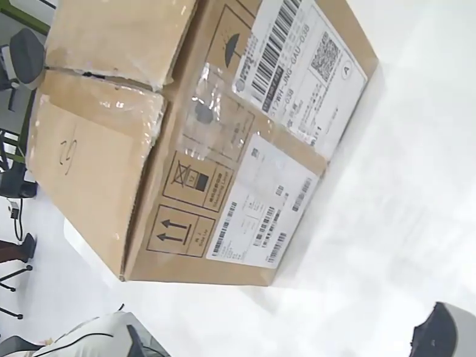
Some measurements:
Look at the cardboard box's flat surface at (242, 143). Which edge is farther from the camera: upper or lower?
The lower edge.
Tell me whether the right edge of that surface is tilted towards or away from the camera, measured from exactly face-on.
Away from the camera.
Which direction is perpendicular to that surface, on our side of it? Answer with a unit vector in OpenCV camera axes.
(0.58, 0.29, -0.76)
